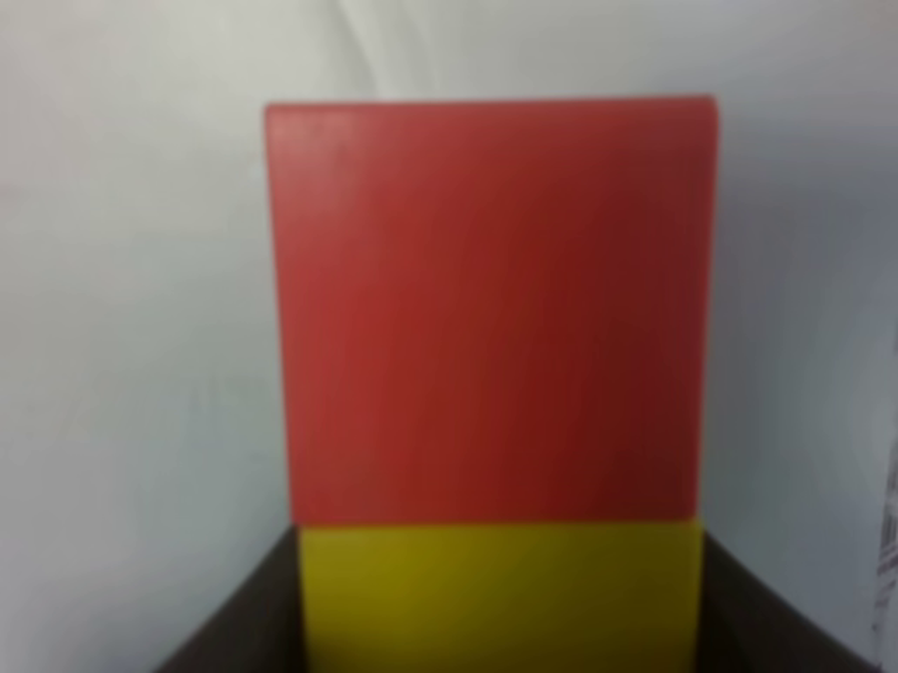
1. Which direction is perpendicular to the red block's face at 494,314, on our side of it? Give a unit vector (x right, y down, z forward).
(0.01, 0.31, -0.95)
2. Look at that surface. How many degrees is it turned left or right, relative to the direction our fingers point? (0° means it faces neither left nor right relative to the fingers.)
left by 1°
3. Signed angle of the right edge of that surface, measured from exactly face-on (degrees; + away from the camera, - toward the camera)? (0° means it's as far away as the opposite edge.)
3
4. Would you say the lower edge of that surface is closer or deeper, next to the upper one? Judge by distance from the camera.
deeper
